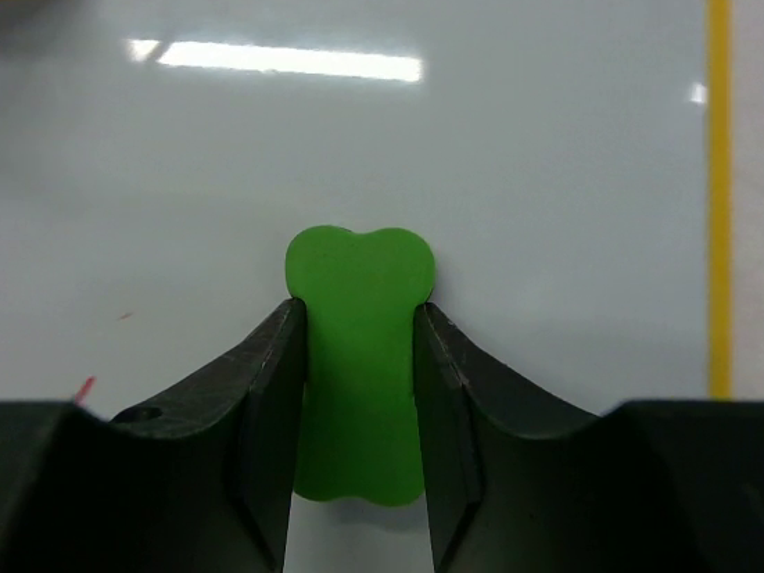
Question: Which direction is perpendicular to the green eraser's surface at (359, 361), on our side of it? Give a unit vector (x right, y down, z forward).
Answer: x=-0.01, y=0.01, z=-1.00

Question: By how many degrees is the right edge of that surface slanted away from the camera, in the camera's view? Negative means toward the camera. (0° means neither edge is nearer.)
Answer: -3

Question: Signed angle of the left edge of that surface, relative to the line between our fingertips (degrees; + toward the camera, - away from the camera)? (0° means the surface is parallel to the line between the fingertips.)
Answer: -3

